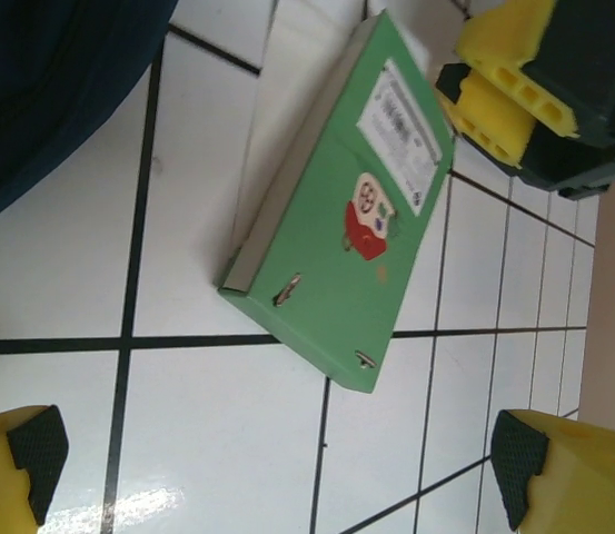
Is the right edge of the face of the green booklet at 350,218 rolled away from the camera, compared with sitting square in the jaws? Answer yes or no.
Yes.
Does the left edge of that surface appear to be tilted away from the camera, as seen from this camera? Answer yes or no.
No.
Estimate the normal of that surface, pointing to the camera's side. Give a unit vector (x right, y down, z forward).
x=0.74, y=0.04, z=-0.67
